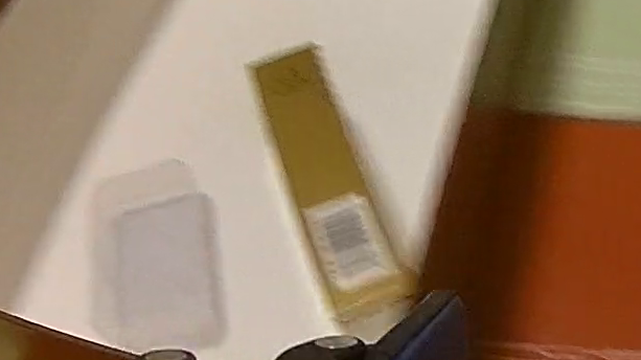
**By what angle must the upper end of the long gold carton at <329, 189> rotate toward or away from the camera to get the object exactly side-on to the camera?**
turn it 38 deg toward the camera

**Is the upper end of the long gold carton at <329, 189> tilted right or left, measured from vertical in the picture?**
left

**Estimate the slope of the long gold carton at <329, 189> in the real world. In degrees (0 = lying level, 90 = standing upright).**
1 deg

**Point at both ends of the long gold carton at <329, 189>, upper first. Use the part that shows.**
<284, 52> and <381, 324>

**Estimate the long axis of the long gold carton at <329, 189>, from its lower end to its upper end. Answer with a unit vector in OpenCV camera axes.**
[-0.26, -0.75, 0.61]

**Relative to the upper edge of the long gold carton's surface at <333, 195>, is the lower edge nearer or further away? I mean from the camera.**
nearer

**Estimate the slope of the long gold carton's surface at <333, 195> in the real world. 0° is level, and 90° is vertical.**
1 deg

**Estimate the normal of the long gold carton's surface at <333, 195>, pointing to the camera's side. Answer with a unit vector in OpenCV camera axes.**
[-0.24, -0.56, -0.79]

